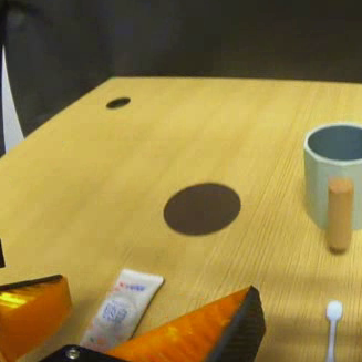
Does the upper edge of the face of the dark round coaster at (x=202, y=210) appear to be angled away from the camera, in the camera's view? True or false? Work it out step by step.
Normal (right, down, forward): [-0.24, -0.75, -0.62]
Result: true
